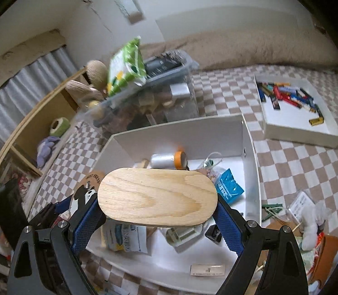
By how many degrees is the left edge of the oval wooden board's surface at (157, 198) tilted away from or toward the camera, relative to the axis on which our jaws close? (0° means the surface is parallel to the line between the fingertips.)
2° away from the camera
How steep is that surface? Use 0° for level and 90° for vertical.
22°
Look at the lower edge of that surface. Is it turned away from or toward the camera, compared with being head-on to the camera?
toward the camera
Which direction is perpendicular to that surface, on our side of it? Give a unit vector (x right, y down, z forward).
x=0.04, y=-0.61, z=-0.79
